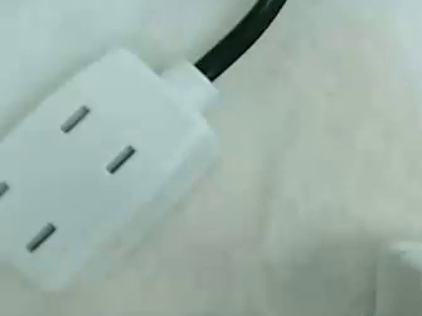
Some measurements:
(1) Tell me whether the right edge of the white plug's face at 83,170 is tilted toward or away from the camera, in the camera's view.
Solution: toward the camera
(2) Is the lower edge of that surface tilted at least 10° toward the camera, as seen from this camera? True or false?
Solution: true
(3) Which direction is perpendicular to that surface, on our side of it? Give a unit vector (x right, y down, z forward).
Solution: [-0.19, -0.34, -0.92]
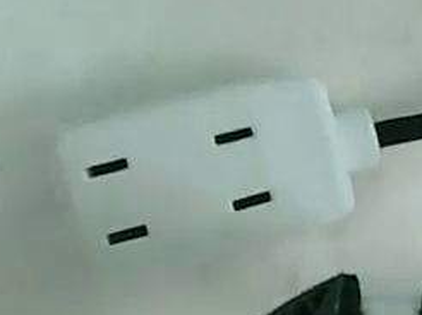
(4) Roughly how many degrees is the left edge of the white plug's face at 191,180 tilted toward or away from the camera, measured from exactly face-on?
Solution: away from the camera by 5°
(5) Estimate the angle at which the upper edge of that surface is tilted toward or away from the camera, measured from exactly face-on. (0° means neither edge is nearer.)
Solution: 0°
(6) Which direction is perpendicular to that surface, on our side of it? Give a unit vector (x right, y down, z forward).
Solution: [-0.06, -0.04, -1.00]
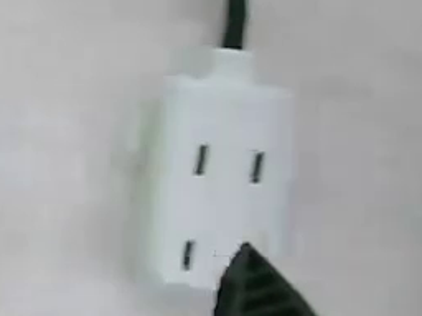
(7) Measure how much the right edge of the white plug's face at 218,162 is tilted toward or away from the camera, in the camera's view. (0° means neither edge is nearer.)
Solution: away from the camera by 5°
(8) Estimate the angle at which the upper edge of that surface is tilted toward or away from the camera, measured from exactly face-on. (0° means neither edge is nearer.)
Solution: toward the camera by 6°
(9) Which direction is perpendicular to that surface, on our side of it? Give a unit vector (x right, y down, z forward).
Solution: [0.07, 0.10, -0.99]
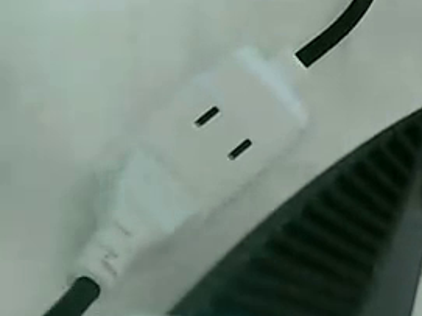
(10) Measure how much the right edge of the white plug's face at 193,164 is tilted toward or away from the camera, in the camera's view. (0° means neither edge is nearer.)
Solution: toward the camera by 27°
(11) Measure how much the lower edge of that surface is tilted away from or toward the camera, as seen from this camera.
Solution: toward the camera by 6°
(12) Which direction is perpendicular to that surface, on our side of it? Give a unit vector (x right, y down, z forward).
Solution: [-0.44, -0.09, -0.89]
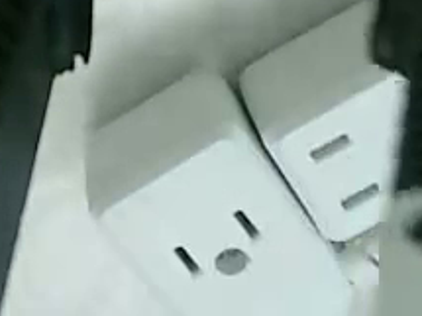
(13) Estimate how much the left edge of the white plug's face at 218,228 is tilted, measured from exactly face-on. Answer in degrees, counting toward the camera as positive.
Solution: 15
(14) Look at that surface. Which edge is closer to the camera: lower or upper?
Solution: the upper edge
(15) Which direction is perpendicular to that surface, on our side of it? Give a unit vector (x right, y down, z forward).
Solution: [0.19, 0.60, -0.78]
